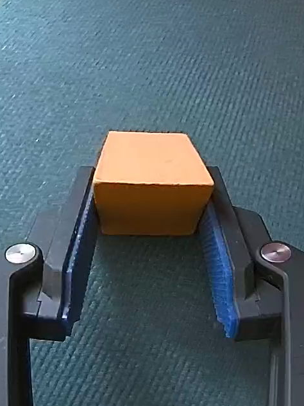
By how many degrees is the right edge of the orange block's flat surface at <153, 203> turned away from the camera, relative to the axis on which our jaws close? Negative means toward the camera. -2
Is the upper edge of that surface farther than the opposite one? no
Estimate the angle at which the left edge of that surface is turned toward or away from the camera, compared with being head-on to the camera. 4 degrees away from the camera
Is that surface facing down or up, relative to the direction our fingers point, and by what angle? 24 degrees down
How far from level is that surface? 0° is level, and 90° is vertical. 80 degrees
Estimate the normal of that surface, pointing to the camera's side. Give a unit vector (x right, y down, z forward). (-0.04, 0.84, -0.54)
